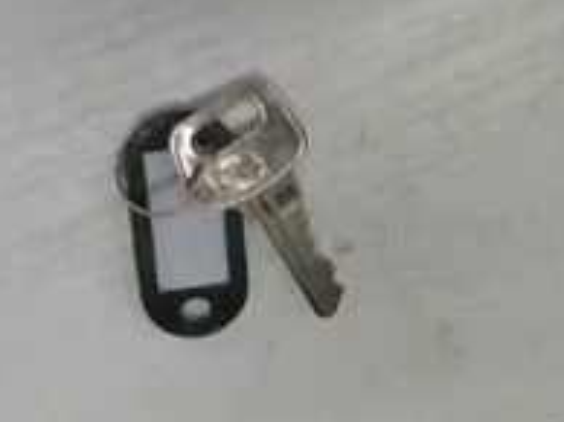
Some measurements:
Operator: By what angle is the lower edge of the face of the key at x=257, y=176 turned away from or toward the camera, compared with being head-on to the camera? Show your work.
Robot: Normal (right, down, forward): [0.13, 0.40, -0.91]
Result: Away by 22°.
